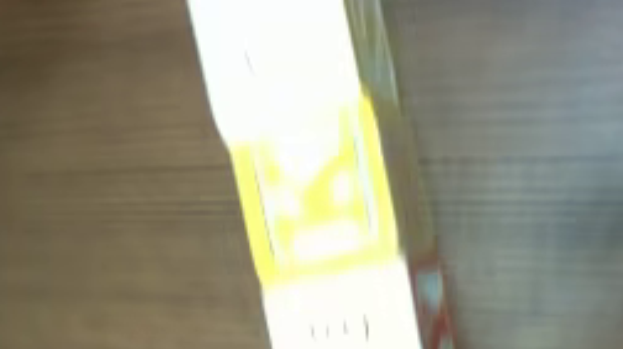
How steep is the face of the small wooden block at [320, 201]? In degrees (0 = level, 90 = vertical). 0 degrees
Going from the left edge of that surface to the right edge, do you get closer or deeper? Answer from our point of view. closer
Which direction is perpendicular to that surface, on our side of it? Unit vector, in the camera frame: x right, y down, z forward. x=-0.36, y=-0.09, z=-0.93
